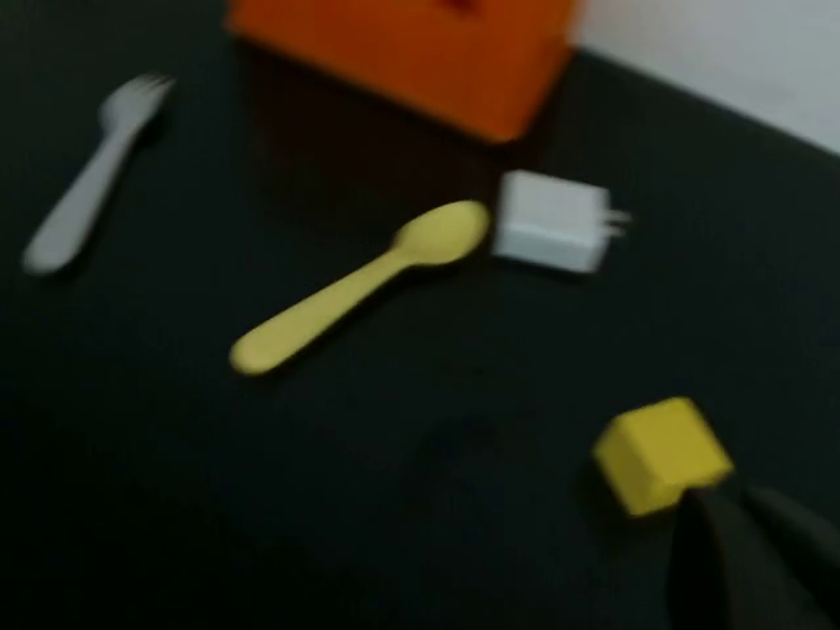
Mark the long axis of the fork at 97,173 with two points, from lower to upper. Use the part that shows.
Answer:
41,278 and 152,68
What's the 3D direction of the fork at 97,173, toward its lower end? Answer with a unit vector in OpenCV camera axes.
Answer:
x=-0.12, y=0.78, z=-0.61
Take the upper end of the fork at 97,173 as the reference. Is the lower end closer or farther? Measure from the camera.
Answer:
closer
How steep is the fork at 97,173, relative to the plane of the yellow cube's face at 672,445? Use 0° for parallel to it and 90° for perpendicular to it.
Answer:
3°
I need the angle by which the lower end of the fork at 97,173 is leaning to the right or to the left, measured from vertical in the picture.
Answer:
left by 28°
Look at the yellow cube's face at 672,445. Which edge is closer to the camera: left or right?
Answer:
left
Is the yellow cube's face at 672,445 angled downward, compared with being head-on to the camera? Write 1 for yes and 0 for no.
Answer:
0
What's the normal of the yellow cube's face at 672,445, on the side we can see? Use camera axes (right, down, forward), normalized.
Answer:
x=0.16, y=-0.54, z=-0.82
